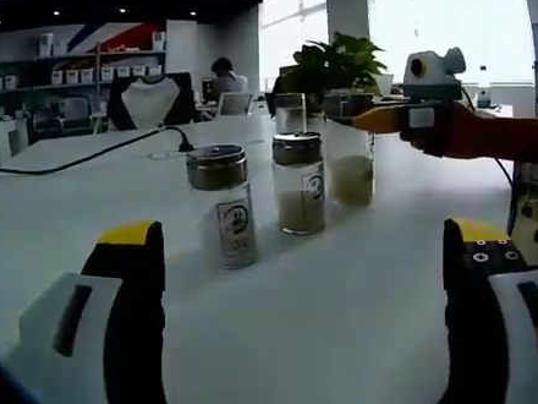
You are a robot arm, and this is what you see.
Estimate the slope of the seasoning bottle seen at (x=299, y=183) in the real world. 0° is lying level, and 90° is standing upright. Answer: 87°
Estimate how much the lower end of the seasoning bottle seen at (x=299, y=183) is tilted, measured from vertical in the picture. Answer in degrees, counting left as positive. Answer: -5
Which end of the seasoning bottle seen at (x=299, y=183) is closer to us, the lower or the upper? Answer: upper
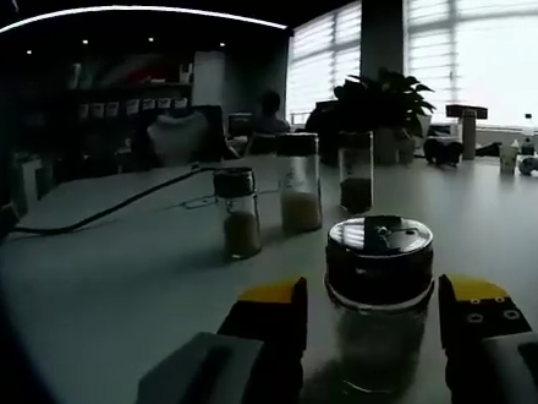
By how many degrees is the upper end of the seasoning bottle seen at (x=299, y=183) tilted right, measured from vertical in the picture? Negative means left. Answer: -1
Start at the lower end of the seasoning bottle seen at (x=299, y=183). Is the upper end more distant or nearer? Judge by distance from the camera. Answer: nearer
